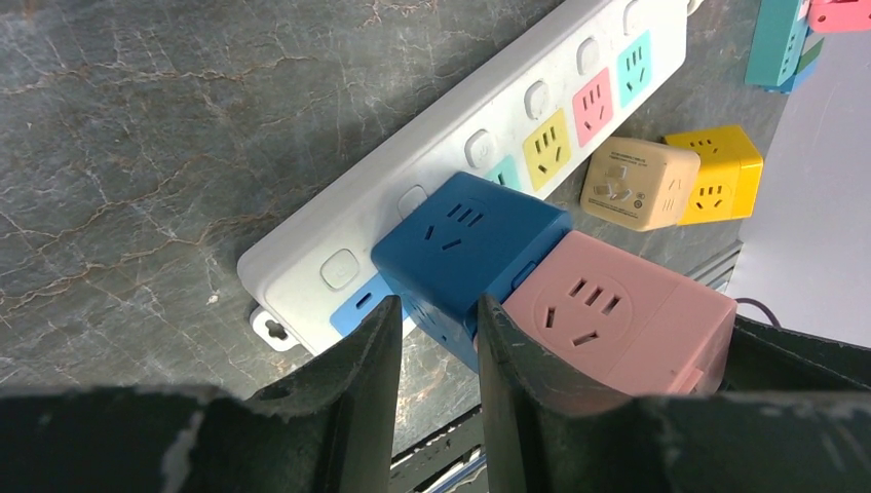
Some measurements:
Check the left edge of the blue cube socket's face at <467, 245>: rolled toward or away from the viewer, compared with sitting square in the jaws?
away
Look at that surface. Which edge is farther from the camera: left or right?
left
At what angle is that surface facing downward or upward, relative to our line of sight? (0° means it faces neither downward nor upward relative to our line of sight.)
up by 40 degrees
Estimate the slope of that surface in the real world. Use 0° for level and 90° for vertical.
88 degrees
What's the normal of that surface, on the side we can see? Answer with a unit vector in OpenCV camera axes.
[-0.35, -0.62, -0.70]
